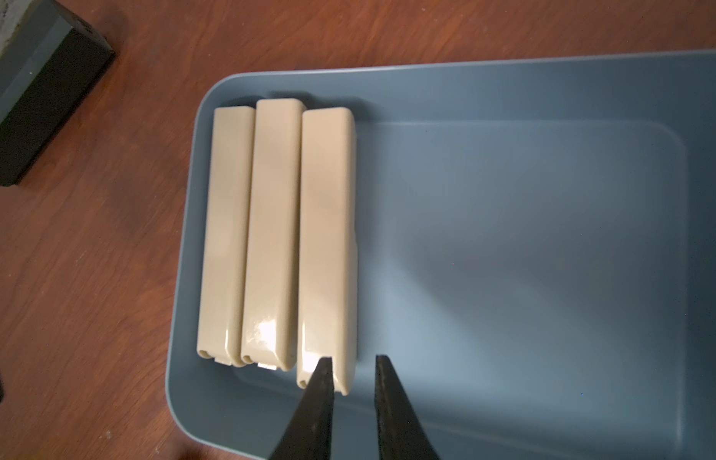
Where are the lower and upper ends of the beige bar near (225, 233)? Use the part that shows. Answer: (216, 370) and (234, 103)
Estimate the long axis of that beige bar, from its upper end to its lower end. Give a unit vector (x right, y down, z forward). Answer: x=-0.06, y=1.00, z=-0.01
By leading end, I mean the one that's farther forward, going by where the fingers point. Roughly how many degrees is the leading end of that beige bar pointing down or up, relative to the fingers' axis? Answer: 62° up.
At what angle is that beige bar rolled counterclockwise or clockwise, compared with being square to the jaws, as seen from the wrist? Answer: 3° clockwise.
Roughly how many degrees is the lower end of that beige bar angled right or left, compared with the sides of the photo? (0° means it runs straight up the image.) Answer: 4° left.
